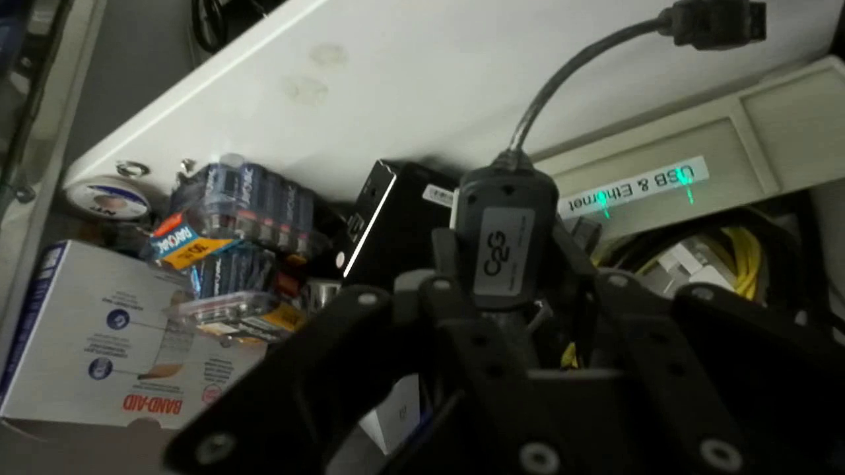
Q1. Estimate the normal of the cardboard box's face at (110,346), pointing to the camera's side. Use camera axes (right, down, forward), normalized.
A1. [0.78, -0.13, -0.61]

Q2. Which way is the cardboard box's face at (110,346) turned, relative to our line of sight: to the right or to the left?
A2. Right

